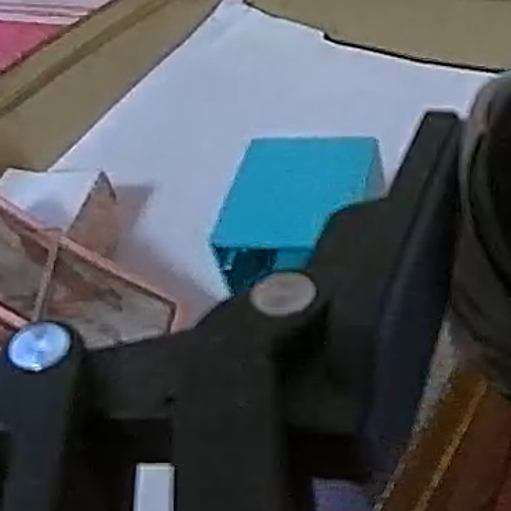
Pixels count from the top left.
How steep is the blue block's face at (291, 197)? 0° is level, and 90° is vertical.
1°
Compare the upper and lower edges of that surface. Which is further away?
Upper
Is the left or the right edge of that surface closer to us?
Right
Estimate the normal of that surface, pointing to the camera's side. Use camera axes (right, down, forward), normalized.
[-0.24, -0.73, -0.64]
